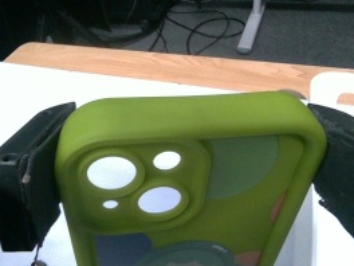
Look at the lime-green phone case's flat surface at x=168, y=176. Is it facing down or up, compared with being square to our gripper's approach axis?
Down.
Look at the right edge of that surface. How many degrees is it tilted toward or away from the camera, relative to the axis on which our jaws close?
Away from the camera by 7 degrees.
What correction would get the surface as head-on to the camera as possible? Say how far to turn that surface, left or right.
Turn it left by 11 degrees.
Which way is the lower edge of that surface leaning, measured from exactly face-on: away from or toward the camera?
Away from the camera.
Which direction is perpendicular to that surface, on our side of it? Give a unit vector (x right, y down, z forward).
(0.17, 0.57, -0.80)
